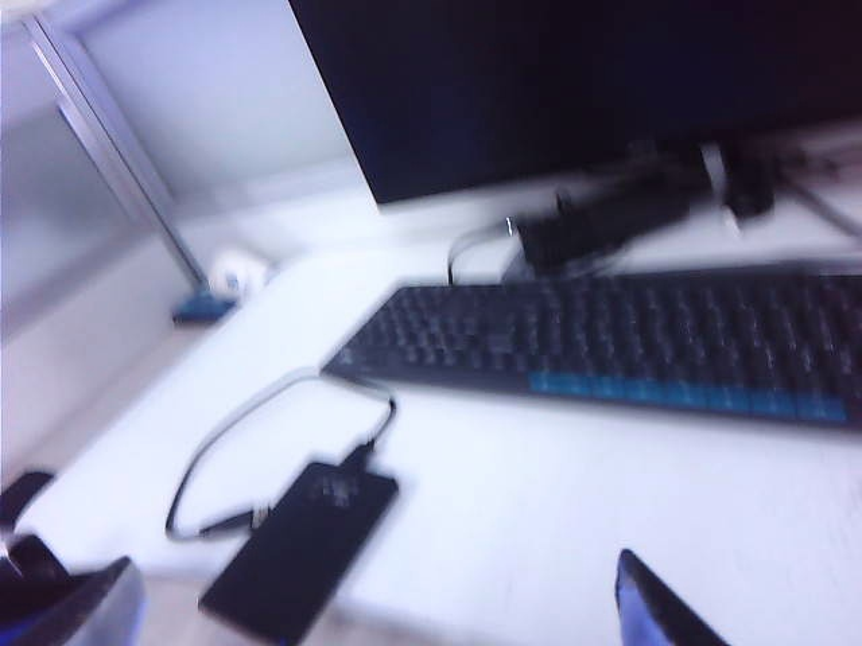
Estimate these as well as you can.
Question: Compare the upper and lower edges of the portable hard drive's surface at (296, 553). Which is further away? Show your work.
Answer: Normal (right, down, forward): x=-0.36, y=-0.78, z=-0.51
Result: the upper edge

